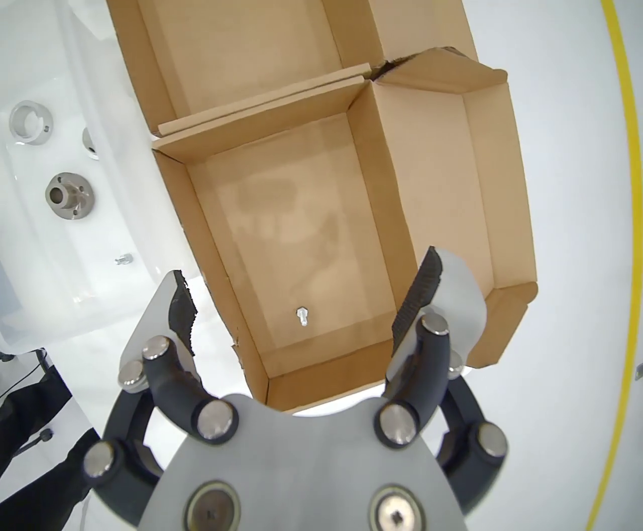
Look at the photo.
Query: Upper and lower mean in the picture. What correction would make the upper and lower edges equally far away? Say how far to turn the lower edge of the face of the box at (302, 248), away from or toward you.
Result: turn it 8 degrees toward me
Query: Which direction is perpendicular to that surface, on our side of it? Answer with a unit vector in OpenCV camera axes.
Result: (0.11, 0.20, -0.97)
